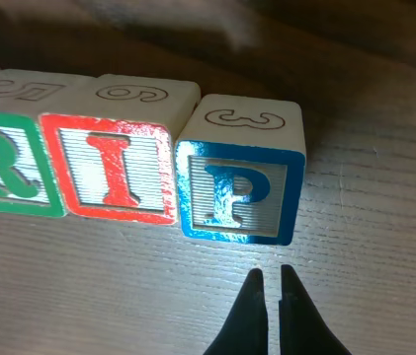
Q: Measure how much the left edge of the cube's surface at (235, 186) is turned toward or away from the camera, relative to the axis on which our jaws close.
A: 1 deg away.
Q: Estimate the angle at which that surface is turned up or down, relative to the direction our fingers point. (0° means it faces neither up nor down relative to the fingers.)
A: 6 deg down.
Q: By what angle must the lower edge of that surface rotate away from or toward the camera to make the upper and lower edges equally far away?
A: Turn it 33 deg toward the camera.
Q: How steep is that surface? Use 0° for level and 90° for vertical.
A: 2 deg.
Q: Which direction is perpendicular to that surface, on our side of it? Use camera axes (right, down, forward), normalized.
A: x=-0.18, y=0.52, z=-0.84
